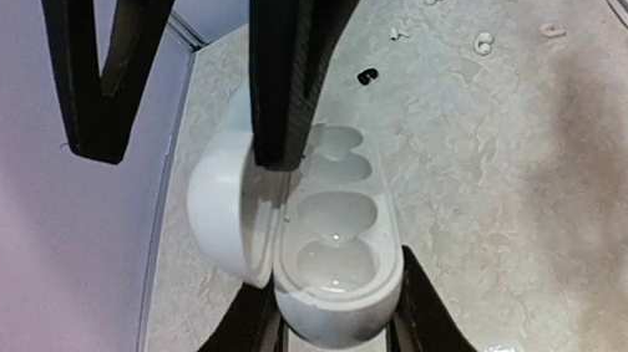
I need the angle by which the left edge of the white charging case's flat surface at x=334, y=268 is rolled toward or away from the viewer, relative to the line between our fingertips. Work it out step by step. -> Normal (right, down, forward): (-0.09, -0.74, -0.67)
Line between the fingertips: (1.00, 0.01, -0.05)
Result: 4° away from the viewer.
